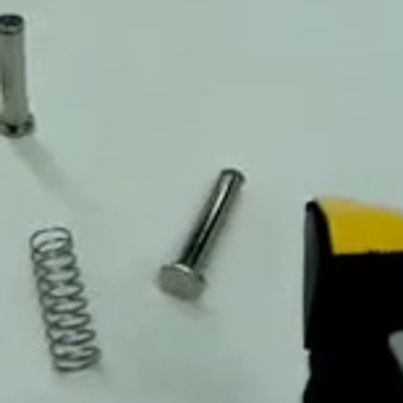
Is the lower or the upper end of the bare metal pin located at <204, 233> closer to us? The lower end.
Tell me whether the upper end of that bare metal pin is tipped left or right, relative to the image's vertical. Right.
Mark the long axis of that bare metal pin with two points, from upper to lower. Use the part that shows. <233, 169> and <173, 296>
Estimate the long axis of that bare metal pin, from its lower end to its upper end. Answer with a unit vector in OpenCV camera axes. x=0.31, y=-0.66, z=0.69
